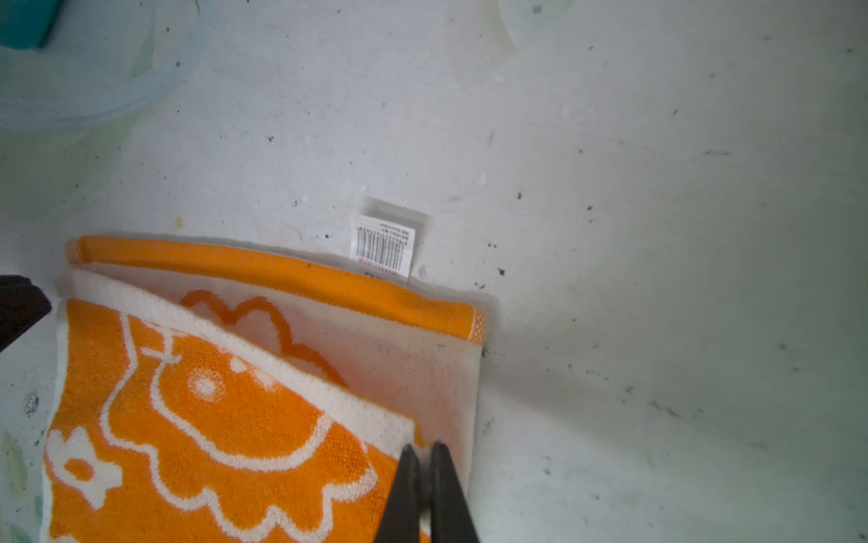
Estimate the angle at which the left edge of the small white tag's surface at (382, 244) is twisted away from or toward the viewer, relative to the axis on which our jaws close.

away from the viewer by 15 degrees

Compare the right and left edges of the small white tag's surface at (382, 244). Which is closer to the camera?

the right edge

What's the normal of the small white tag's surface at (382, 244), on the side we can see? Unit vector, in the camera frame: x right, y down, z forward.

[-0.22, -0.02, -0.98]

